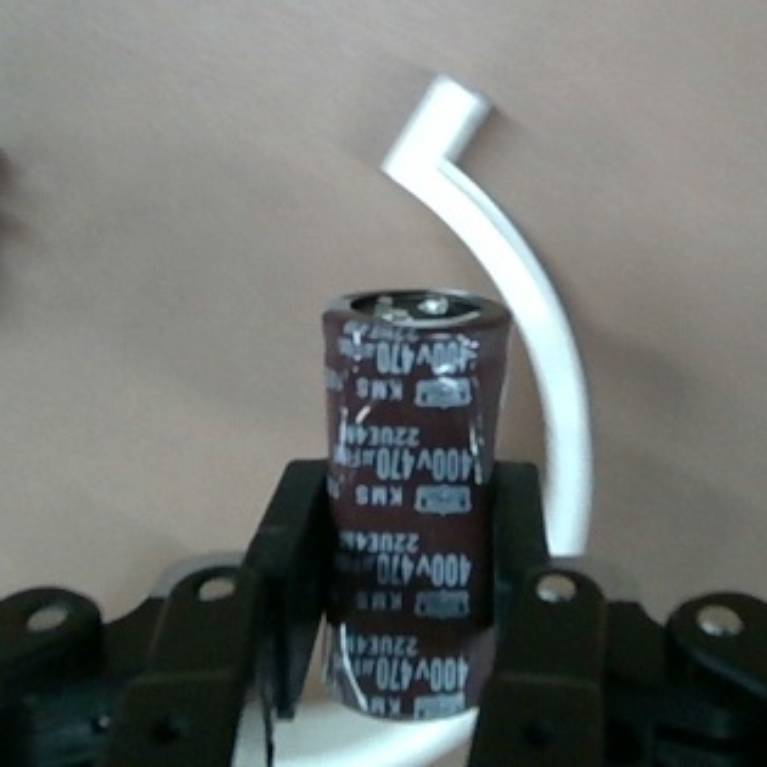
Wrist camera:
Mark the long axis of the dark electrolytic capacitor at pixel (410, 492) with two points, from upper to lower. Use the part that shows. (402, 290) and (418, 719)
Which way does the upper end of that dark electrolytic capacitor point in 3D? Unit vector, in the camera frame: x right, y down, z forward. (-0.04, -0.98, -0.20)
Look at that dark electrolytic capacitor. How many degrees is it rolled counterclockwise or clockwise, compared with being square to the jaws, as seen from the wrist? 1° counterclockwise
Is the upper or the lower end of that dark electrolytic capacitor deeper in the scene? Lower
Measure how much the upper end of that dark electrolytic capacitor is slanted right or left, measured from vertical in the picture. 2° left
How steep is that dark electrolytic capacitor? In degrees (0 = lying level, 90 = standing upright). 2°
